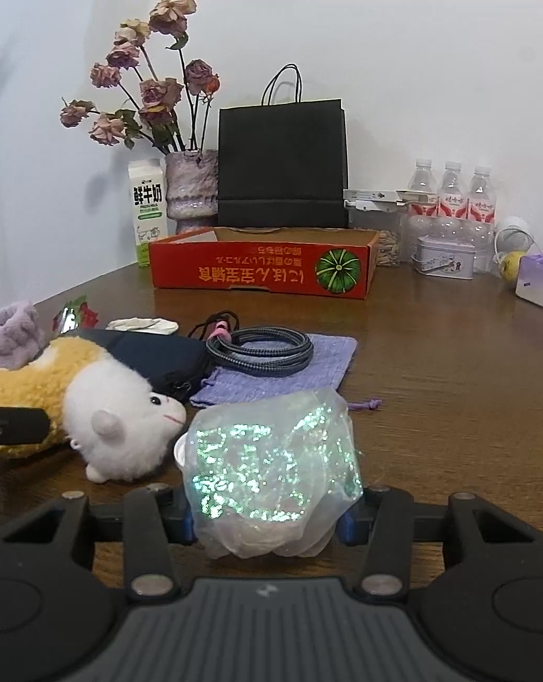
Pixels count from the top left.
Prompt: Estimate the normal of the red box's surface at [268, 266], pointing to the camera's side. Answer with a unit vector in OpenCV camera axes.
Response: x=-0.30, y=0.40, z=-0.86

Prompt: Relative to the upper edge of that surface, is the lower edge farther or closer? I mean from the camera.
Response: farther

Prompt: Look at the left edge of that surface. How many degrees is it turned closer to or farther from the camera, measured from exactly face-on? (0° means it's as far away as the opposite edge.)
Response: farther from the camera by 19°

